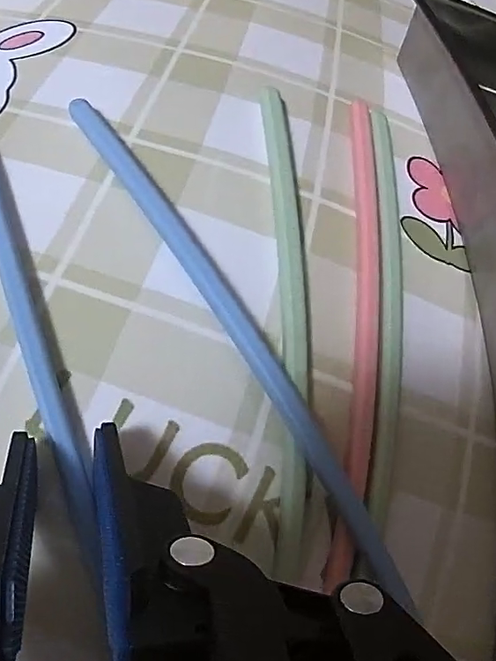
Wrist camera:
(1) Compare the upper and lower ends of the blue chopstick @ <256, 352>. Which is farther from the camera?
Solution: the upper end
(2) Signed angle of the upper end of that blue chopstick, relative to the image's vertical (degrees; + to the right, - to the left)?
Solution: -33
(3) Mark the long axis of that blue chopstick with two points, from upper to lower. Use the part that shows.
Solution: <74, 100> and <408, 619>
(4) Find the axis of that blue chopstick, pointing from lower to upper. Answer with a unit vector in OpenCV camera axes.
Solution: [-0.54, -0.79, 0.28]
